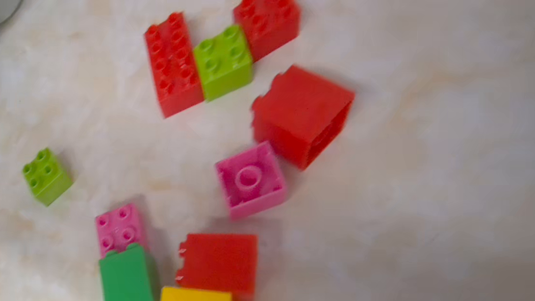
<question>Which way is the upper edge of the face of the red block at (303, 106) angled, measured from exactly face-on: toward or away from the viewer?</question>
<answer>Away</answer>
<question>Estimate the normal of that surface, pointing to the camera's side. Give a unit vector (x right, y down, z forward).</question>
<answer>[-0.04, -0.49, -0.87]</answer>
